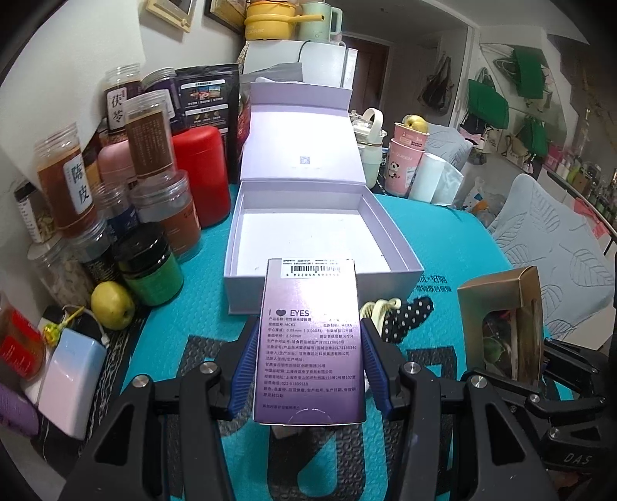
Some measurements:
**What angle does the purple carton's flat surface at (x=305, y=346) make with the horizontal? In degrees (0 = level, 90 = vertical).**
13 degrees.

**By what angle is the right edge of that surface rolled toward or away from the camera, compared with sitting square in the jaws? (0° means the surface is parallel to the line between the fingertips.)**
Away from the camera by 2 degrees.

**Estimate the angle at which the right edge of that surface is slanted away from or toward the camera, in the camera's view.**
Away from the camera by 2 degrees.

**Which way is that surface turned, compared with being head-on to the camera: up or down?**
Up.

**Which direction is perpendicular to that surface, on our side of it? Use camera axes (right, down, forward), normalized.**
x=0.05, y=-0.61, z=-0.79

